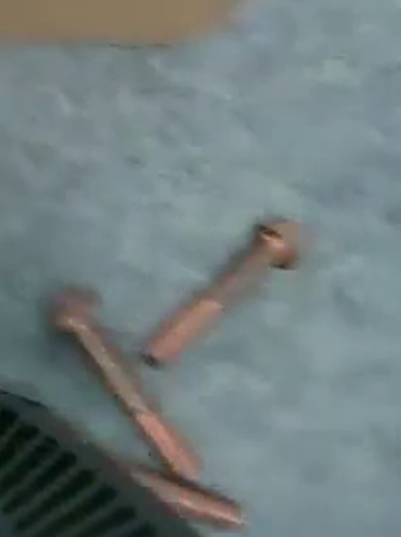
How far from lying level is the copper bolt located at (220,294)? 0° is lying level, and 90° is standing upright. 5 degrees.
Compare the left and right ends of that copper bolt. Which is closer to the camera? Left.
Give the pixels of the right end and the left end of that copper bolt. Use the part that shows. (297,224) and (146,361)
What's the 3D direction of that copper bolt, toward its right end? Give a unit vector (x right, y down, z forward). x=0.65, y=-0.59, z=0.47
